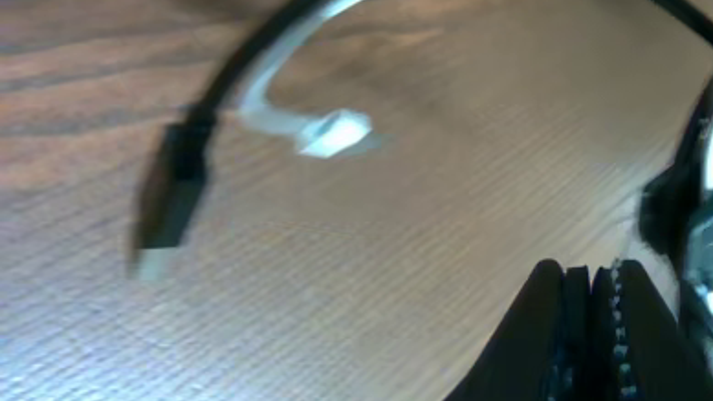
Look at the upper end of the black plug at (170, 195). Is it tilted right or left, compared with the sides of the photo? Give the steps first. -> Ends: upper (193, 117); lower (144, 279)
Result: Right.
